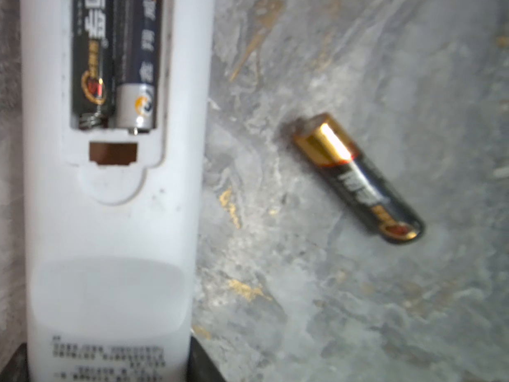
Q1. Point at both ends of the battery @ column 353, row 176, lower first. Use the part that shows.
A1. column 410, row 241 and column 305, row 121

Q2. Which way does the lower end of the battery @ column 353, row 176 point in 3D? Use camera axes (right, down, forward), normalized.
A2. x=0.60, y=0.70, z=0.38

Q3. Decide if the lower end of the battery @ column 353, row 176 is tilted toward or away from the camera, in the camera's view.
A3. away

